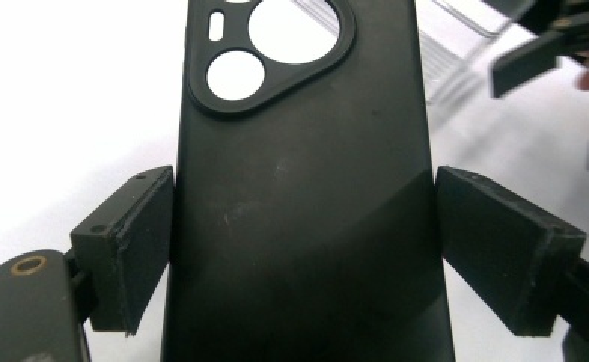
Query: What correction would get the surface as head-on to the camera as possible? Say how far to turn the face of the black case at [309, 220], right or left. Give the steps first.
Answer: Normal (right, down, forward): (0.06, -0.27, -0.96)
Result: Turn it 6° left.
